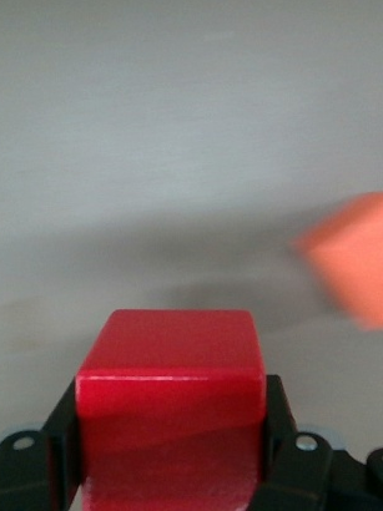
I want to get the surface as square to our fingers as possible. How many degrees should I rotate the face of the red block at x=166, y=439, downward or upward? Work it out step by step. Normal (right, down, forward): (-0.03, 0.23, -0.97)
Fingers: (0.03, -0.17, 0.99)
Result: Turn it upward by 4°.
